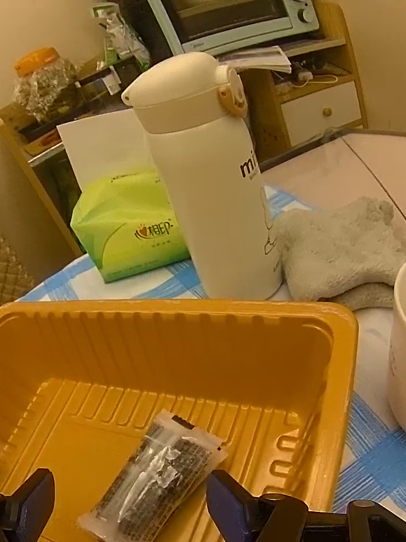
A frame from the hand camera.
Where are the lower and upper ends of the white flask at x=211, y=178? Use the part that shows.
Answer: x=247, y=302 and x=166, y=58
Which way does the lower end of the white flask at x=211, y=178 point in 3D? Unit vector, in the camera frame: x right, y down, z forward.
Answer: (0.26, 0.77, 0.59)
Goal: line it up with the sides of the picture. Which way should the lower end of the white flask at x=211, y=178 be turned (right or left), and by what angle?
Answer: turn it left by 18 deg
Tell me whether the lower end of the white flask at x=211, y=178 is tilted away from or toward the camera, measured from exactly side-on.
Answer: away
